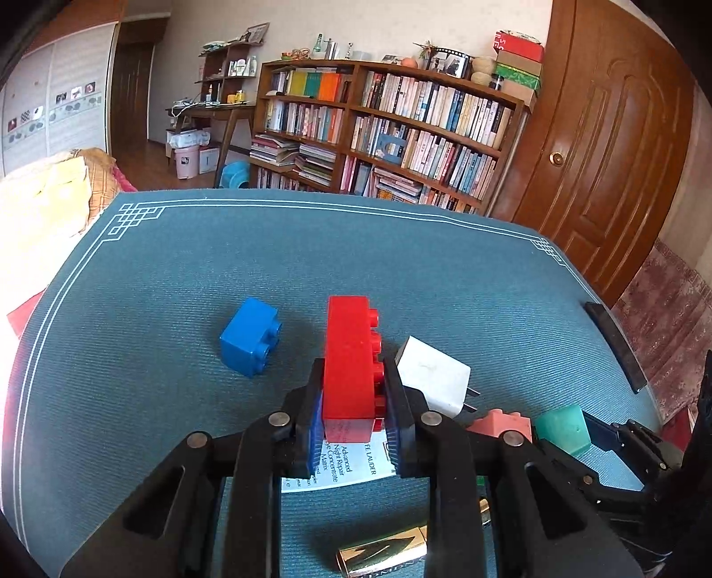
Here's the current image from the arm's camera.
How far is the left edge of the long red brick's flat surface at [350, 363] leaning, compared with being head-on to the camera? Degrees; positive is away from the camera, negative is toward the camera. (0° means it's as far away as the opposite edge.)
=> -1
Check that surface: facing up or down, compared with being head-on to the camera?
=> Up.
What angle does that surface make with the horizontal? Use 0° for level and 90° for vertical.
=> 11 degrees.
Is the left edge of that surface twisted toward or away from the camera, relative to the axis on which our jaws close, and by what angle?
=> 0 degrees.
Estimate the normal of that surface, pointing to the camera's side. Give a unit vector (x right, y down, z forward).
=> [0.03, -0.75, -0.66]
